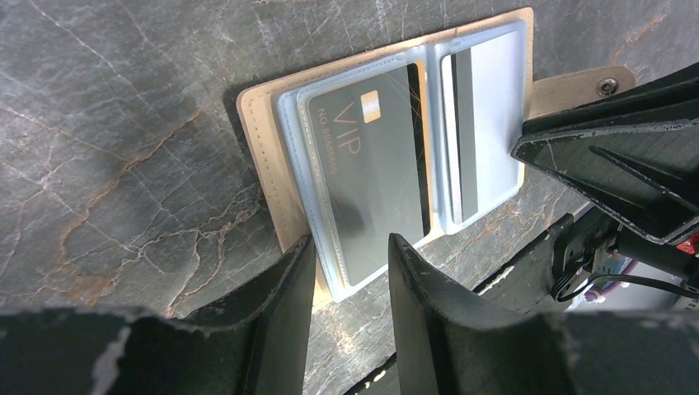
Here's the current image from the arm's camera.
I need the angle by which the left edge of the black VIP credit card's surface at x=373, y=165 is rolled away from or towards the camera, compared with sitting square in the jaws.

34° towards the camera

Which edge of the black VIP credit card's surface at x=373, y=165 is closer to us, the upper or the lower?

the upper edge

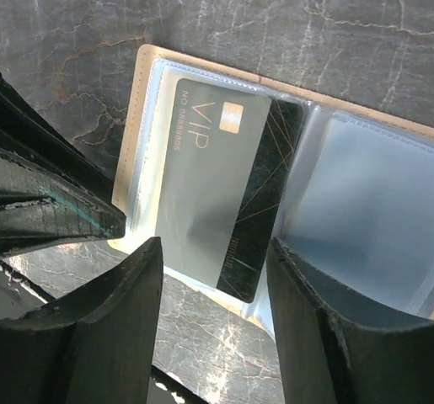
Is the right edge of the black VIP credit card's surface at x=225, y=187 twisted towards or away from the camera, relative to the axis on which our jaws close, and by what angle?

27° towards the camera

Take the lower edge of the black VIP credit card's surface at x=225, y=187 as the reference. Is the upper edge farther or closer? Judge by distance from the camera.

closer

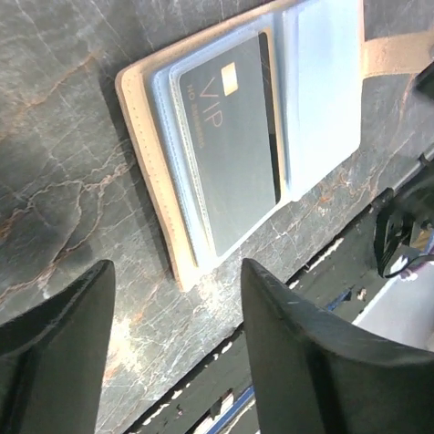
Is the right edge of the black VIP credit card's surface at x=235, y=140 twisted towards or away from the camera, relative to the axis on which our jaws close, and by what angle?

44° away from the camera

